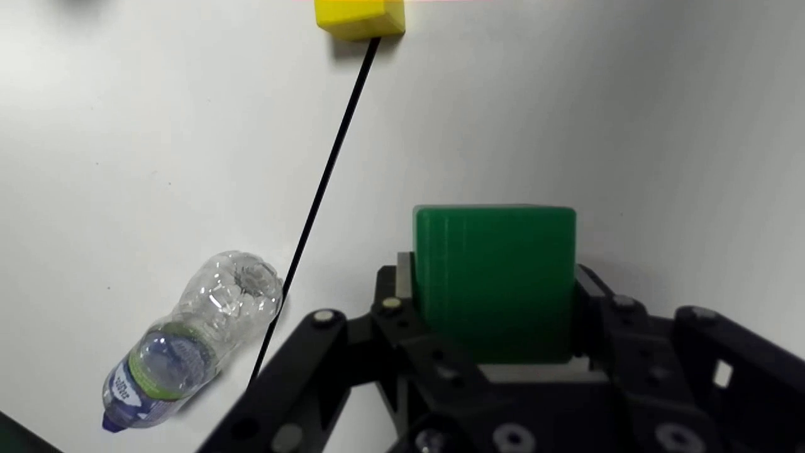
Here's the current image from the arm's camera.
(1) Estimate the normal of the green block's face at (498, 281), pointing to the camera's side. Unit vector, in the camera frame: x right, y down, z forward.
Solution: x=-0.01, y=0.07, z=-1.00
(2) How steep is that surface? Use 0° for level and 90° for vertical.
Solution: 16°.
